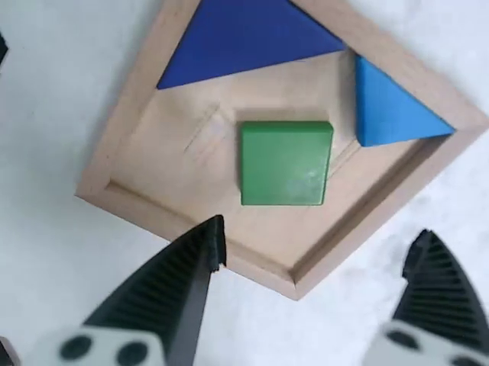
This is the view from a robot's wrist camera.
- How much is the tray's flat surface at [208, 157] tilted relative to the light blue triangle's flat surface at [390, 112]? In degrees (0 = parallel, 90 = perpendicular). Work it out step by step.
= Normal (right, down, forward): [-0.06, 0.49, -0.87]
Other normal: [-0.02, 0.44, -0.90]
Result: 4°
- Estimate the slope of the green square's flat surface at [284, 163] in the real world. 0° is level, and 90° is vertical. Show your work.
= Normal (right, down, forward): [-0.04, 0.53, -0.85]
Up: [-0.07, 0.49, -0.87]
Result: 3°
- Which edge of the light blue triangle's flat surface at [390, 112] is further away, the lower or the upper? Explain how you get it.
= Normal (right, down, forward): [-0.02, 0.44, -0.90]
Result: lower
